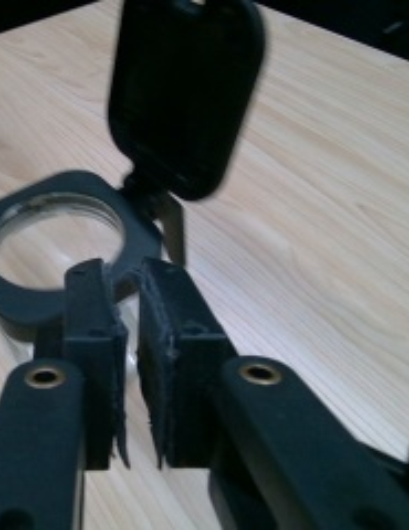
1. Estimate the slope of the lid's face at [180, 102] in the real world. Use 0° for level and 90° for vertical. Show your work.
Normal (right, down, forward): x=-0.64, y=0.37, z=-0.67
Up: x=0.09, y=-0.66, z=-0.74
Result: 79°
